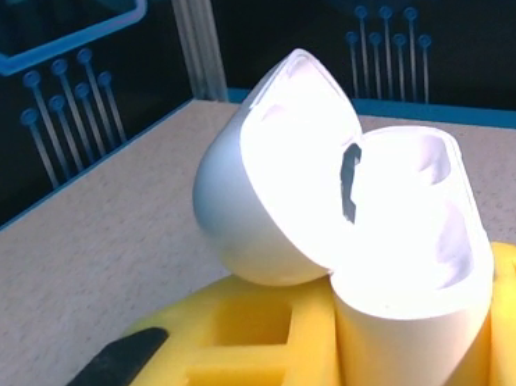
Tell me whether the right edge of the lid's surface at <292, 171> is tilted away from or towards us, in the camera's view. away
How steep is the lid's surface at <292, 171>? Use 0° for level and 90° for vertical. 59 degrees
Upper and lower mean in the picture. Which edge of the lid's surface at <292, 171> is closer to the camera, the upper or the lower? lower
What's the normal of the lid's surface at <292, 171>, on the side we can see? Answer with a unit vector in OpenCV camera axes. (0.74, -0.51, -0.45)
